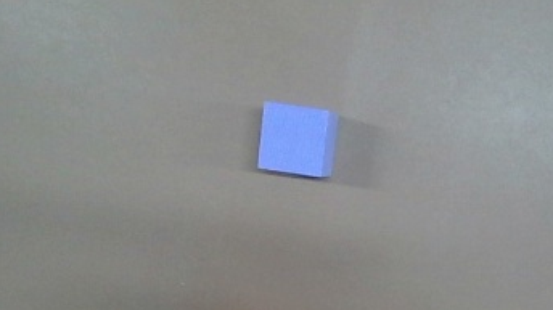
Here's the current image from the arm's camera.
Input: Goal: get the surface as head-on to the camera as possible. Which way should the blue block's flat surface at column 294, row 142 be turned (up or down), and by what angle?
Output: turn it 3° up
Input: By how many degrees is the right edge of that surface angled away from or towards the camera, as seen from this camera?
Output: 14° towards the camera
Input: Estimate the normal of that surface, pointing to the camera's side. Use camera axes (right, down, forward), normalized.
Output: [-0.27, 0.08, -0.96]
